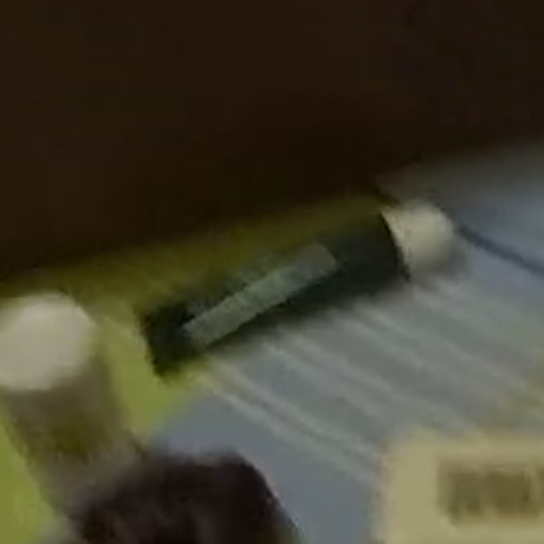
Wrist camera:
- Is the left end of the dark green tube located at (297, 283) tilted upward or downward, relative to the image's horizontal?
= Downward.
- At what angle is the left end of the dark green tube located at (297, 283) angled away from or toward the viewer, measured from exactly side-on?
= 0°.
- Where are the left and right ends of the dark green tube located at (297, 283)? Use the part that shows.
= (143, 344) and (451, 223)
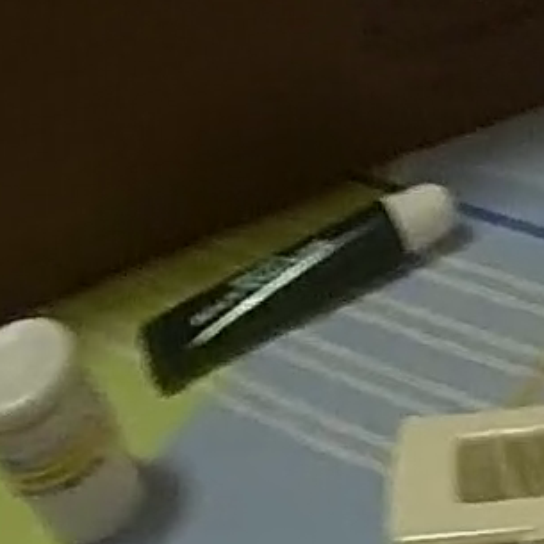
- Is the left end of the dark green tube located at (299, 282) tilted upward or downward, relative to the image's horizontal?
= Downward.
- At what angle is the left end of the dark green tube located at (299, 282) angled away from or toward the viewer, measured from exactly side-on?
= 1° away from the viewer.
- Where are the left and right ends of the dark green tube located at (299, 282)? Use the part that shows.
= (145, 363) and (455, 204)
